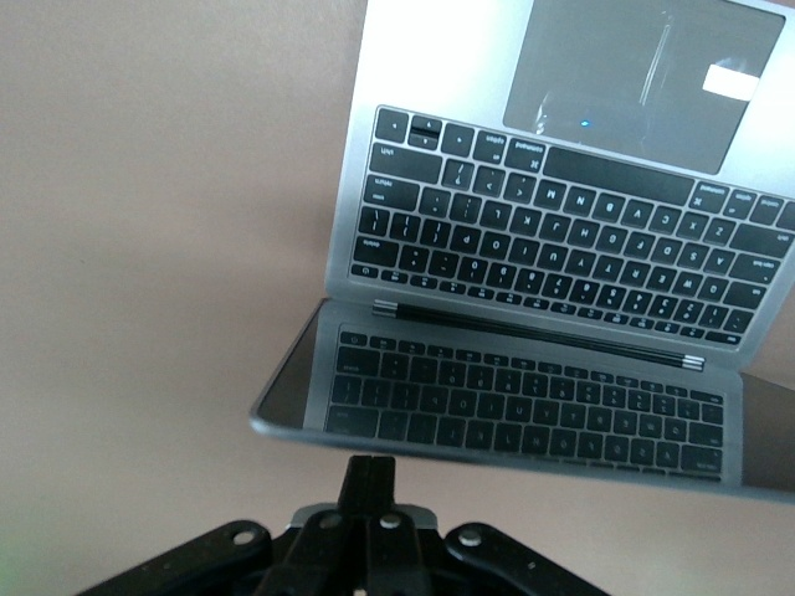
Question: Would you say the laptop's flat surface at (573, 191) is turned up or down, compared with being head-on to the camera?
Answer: Down

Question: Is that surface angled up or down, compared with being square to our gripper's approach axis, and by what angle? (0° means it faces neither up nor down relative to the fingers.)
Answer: Down by 17 degrees

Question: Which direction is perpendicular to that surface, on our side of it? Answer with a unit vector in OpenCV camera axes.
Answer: [0.02, 0.37, -0.93]

